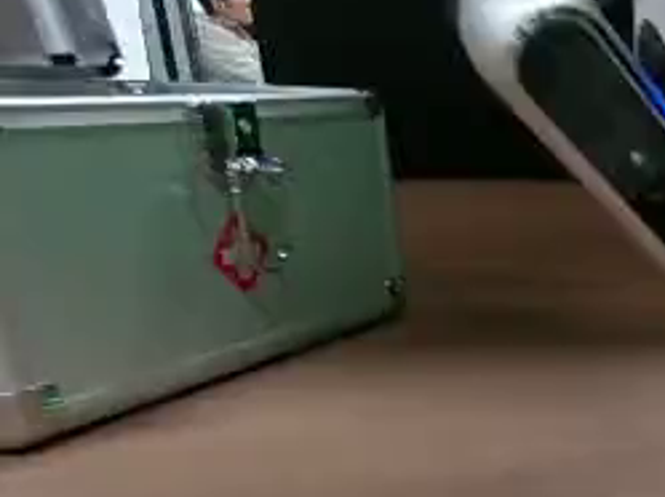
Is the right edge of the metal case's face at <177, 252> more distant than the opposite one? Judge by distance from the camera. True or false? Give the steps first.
Normal (right, down, forward): [0.80, 0.05, -0.59]
Result: true
